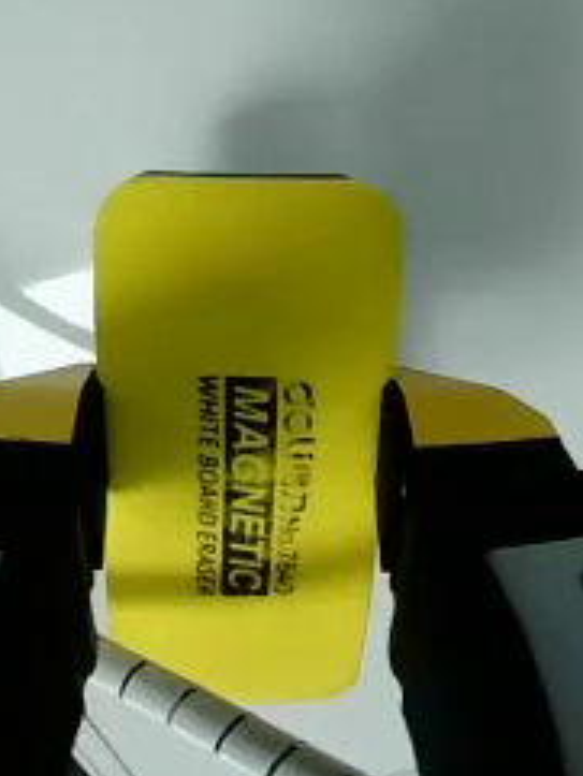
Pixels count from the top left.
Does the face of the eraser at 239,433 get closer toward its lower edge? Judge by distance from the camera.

Nope

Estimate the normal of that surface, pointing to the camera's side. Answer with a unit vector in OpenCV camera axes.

x=0.06, y=0.30, z=-0.95

